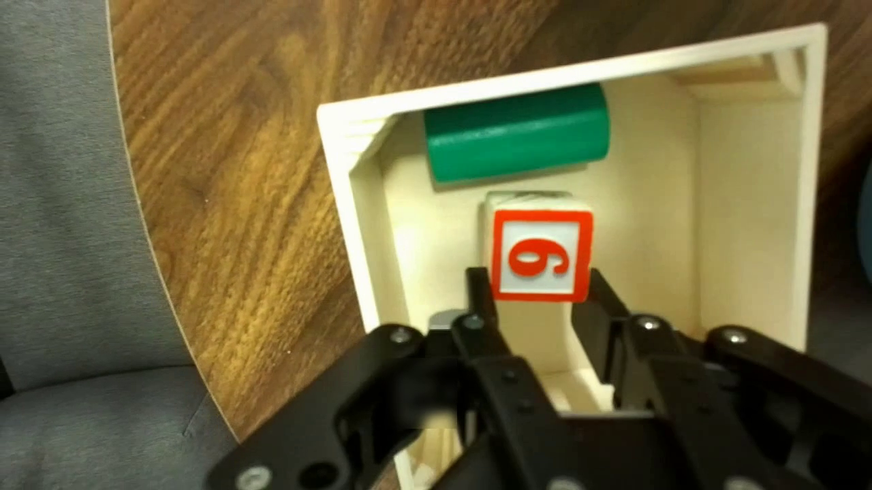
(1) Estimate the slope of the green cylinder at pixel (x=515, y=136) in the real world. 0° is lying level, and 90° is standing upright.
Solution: 2 degrees
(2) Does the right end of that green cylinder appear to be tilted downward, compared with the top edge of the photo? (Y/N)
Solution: N
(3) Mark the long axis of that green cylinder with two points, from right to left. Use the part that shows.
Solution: (x=609, y=120) and (x=428, y=151)
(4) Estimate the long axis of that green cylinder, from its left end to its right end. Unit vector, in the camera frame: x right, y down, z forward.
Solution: [0.98, -0.15, -0.10]
